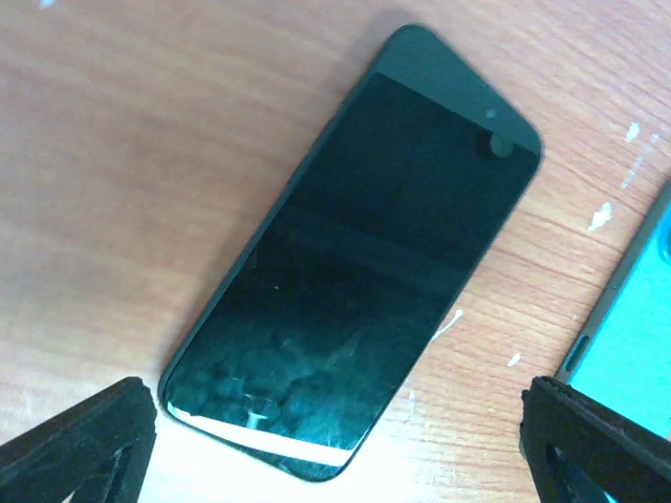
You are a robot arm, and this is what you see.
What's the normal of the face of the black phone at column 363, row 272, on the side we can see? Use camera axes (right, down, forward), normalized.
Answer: x=0.28, y=0.12, z=-0.95
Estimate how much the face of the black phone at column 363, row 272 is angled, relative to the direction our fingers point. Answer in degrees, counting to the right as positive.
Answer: 17
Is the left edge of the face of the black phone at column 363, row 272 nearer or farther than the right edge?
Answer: nearer
